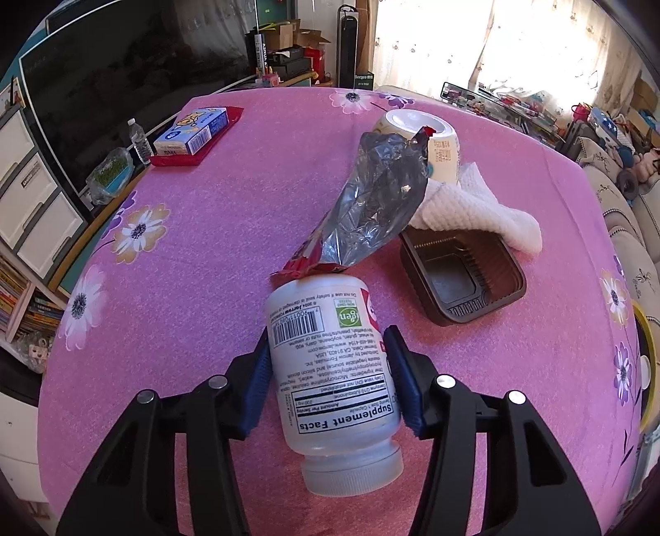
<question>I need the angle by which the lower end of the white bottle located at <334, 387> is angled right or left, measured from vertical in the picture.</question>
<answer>10 deg right</answer>
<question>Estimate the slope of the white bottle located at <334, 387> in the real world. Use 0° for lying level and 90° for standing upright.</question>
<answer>3 deg</answer>
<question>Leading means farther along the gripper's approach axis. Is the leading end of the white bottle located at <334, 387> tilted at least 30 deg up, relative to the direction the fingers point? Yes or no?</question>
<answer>yes</answer>
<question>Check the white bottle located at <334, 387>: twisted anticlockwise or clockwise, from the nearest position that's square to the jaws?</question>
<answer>anticlockwise</answer>
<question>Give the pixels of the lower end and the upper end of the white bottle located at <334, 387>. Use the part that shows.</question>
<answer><353, 495> and <316, 275></answer>
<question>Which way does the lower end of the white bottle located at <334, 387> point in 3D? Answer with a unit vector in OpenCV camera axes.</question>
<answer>[0.16, 0.87, -0.46]</answer>
